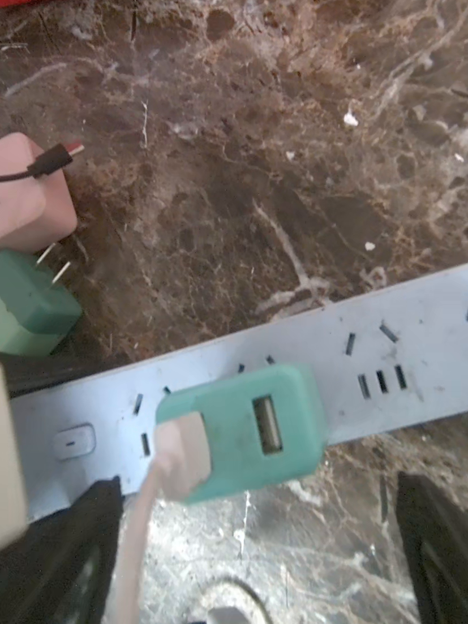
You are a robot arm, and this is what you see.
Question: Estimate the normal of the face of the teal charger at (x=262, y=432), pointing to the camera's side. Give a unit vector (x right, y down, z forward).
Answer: (-0.22, -0.11, -0.97)

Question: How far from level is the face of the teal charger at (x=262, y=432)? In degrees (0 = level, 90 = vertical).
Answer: 3 degrees.

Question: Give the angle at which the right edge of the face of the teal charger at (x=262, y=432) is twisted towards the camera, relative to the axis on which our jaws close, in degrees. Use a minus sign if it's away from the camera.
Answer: 9

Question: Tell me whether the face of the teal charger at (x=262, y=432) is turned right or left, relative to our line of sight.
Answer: Left.

